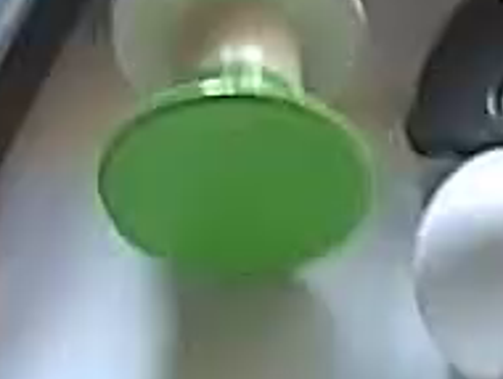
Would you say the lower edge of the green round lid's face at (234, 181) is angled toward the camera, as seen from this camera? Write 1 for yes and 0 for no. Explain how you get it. Normal (right, down, forward): x=-0.02, y=0.70, z=-0.72
Result: 0
